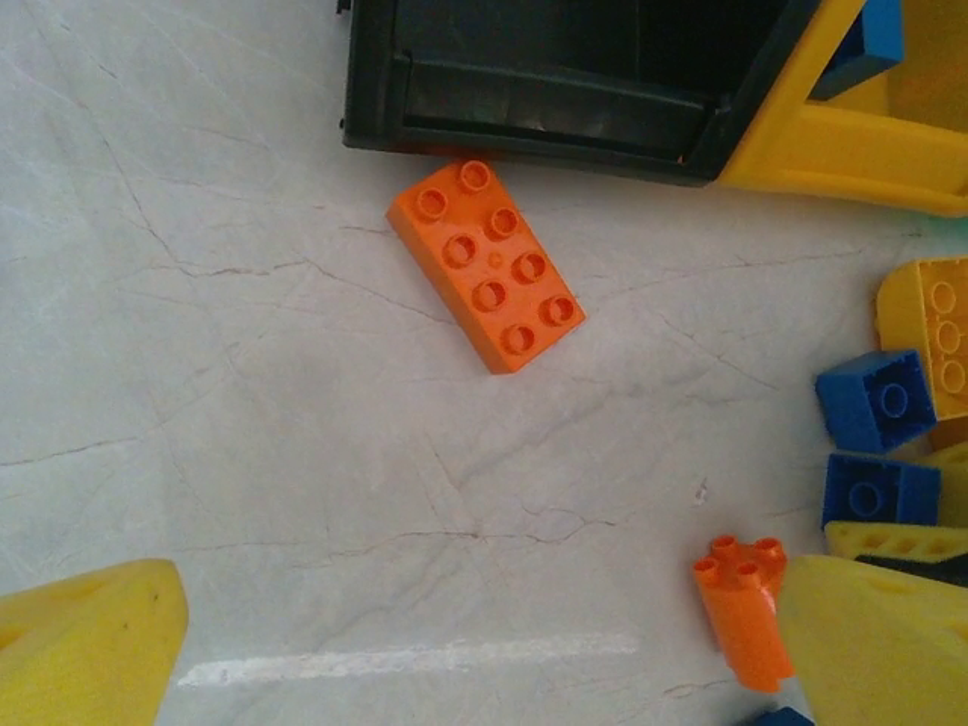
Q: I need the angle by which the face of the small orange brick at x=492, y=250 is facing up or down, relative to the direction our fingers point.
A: 27° up
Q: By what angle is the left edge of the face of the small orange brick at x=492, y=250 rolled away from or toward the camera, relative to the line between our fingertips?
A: 16° toward the camera
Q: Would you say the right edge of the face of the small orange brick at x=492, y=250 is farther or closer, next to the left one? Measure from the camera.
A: farther
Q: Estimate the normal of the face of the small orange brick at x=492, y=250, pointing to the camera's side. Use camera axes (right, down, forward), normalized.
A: (0.29, -0.03, -0.96)
